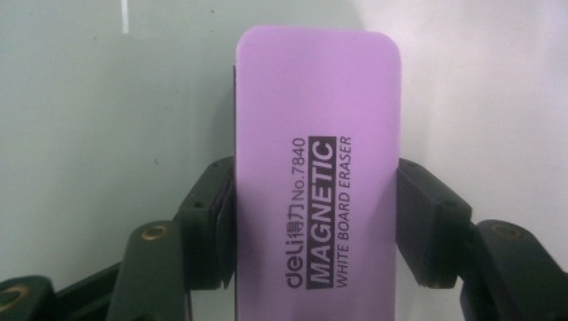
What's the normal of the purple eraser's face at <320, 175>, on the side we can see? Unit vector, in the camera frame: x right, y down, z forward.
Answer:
(0.12, 0.00, -0.99)
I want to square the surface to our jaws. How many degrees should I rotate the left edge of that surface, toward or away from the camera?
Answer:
turn it away from the camera by 7°
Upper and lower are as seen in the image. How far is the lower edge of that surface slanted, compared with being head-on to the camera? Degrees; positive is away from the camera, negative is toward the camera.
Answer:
3
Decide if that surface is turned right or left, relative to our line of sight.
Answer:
right
